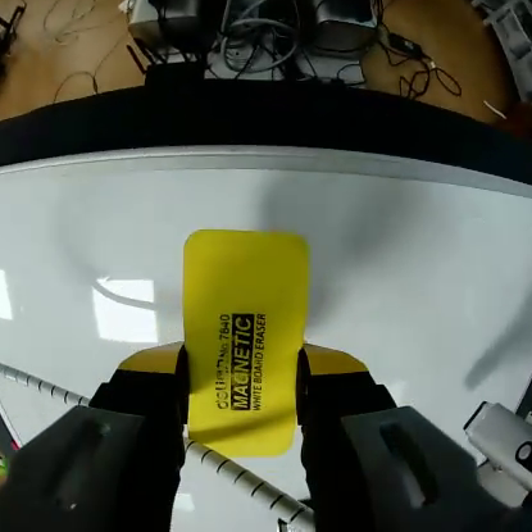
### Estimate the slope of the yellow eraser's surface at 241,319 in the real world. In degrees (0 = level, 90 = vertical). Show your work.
Normal (right, down, forward): x=0.16, y=0.02, z=-0.99
Up: x=0.10, y=0.17, z=-0.98
Result: 9°

